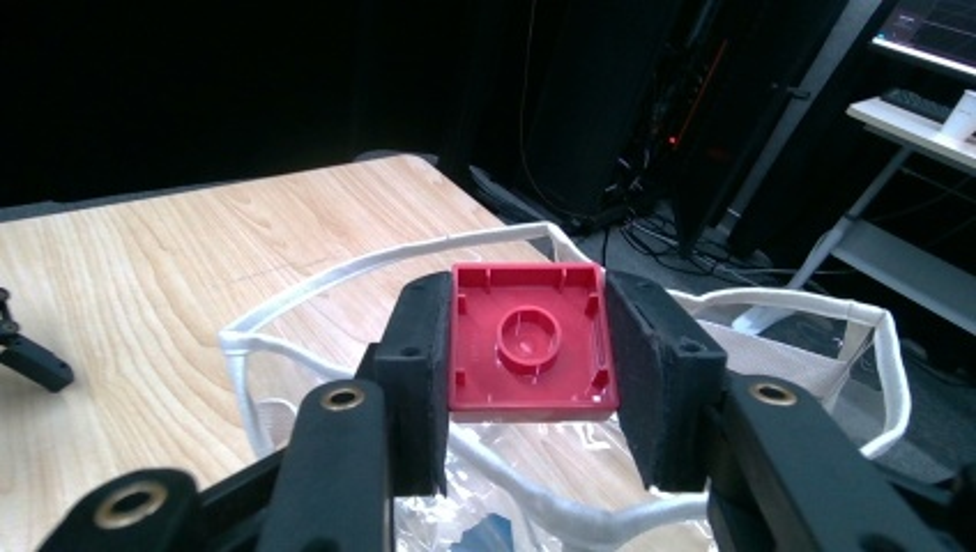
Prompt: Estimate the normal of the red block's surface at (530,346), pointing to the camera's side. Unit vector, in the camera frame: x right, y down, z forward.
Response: x=0.03, y=-0.50, z=-0.86

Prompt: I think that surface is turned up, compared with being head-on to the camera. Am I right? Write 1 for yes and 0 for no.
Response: 1

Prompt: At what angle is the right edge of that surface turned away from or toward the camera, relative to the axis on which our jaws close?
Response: 1° away from the camera

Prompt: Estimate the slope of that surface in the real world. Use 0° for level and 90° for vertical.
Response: 24°

